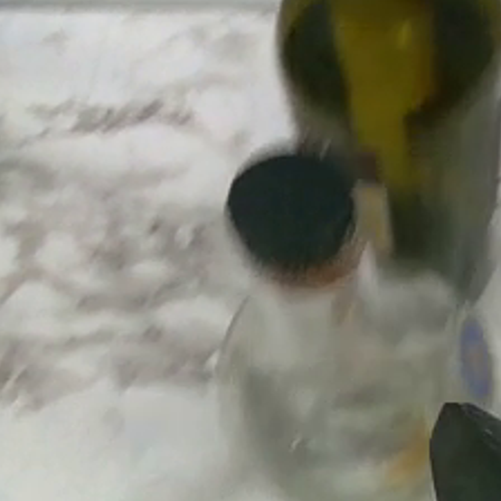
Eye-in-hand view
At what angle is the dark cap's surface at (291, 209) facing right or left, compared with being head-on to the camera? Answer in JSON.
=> {"direction": "left", "degrees": 9}
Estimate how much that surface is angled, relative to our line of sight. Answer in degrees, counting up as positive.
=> 20
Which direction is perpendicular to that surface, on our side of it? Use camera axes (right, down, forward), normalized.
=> x=-0.19, y=-0.30, z=-0.94
